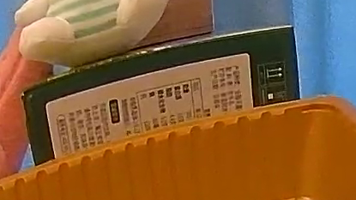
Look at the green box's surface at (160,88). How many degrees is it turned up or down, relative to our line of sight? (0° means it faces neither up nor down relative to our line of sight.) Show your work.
Normal (right, down, forward): (0.06, 0.06, -1.00)
Result: Down by 2°.

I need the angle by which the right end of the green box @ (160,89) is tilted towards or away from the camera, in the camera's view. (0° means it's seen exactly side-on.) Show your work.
Ends: right (296,60); left (27,132)
Axis, left to right (right, down, forward): (0.98, -0.20, 0.05)
Result: Away by 1°.

